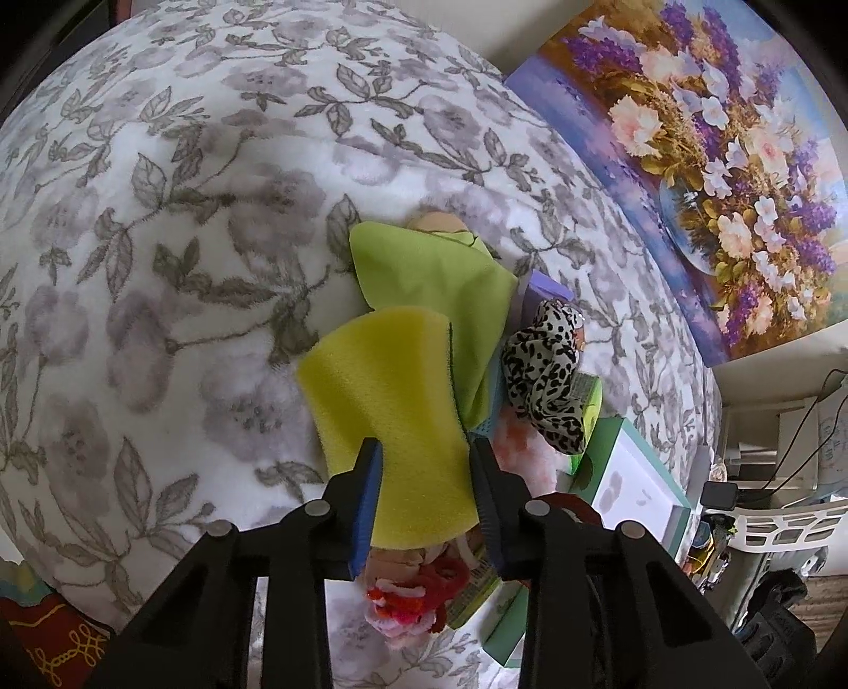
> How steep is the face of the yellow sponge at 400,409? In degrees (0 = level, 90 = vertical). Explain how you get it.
Normal (right, down, forward): x=-0.14, y=-0.26, z=-0.96
Up: x=0.43, y=-0.17, z=-0.89
Result: 33°
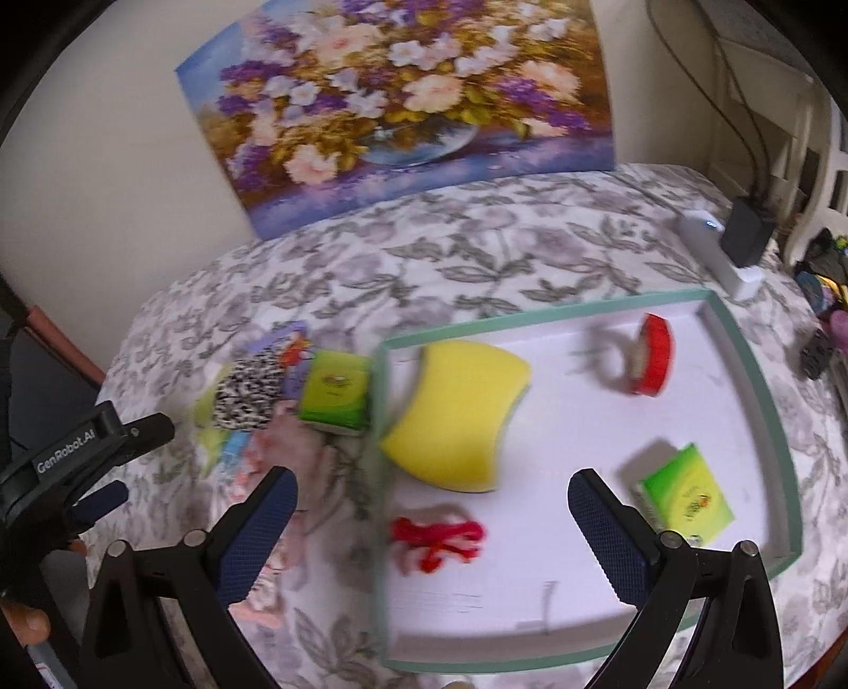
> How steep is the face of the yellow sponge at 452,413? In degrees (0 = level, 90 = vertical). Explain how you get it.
Normal (right, down, forward): x=-0.27, y=-0.56, z=-0.78
Up: x=-0.27, y=-0.57, z=-0.77
Result: 1°
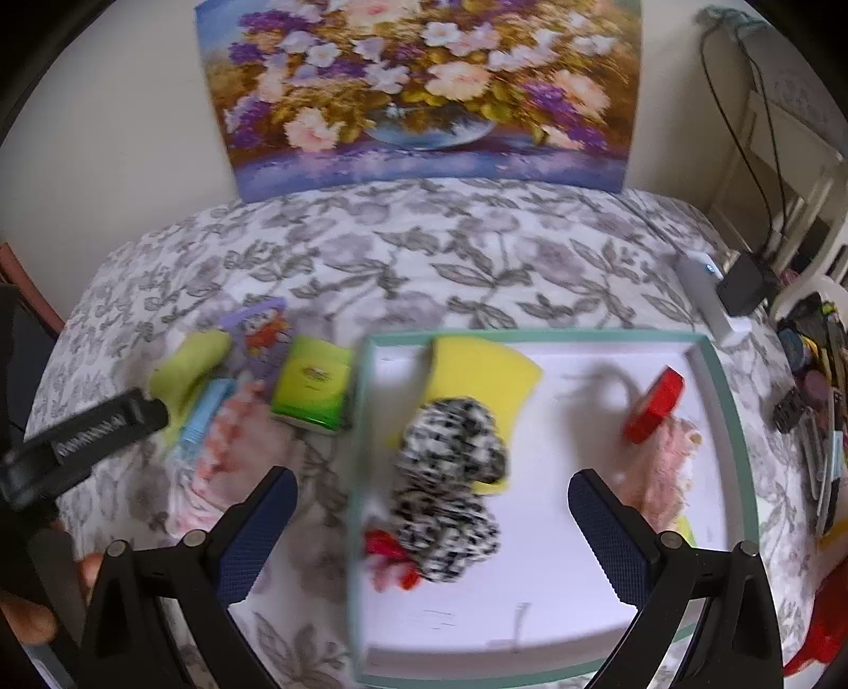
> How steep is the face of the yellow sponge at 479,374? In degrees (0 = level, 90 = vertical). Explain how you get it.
Normal (right, down, forward): x=-0.07, y=-0.55, z=-0.83
Up: x=-0.08, y=-0.56, z=-0.83
Result: 1°
